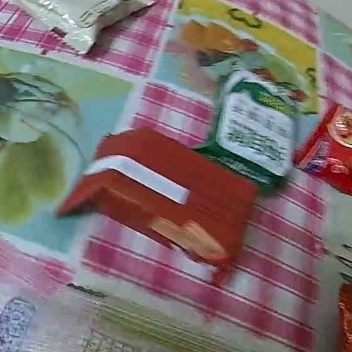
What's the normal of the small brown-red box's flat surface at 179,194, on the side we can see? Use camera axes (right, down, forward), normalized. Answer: (0.32, -0.51, -0.80)
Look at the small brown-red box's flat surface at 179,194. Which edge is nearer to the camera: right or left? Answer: The left edge
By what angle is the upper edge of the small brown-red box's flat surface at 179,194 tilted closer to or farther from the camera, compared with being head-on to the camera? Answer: Farther from the camera by 30 deg
